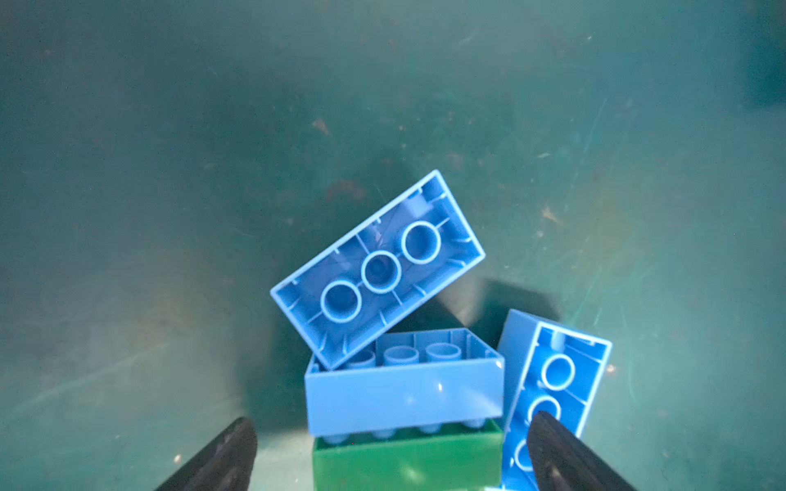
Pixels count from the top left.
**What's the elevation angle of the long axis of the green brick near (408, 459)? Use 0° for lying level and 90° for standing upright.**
2 deg

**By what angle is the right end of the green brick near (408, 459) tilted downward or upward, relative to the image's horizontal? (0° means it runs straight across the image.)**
3 deg upward

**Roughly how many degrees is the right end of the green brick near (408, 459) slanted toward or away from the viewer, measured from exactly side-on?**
9 deg away from the viewer

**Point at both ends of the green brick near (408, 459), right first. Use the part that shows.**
(507, 453) and (311, 464)

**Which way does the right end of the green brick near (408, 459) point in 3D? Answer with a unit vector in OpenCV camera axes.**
(0.99, 0.02, 0.11)

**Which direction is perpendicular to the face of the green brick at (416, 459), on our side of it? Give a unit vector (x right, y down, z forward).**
(0.11, 0.10, -0.99)

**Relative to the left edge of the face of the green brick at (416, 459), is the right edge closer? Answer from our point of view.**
no

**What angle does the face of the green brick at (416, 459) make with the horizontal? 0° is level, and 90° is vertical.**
2 deg

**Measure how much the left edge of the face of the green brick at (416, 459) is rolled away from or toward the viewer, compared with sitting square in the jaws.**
5 deg toward the viewer

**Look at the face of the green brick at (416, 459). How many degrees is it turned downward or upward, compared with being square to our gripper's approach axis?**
18 deg upward

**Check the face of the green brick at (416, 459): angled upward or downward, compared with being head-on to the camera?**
downward

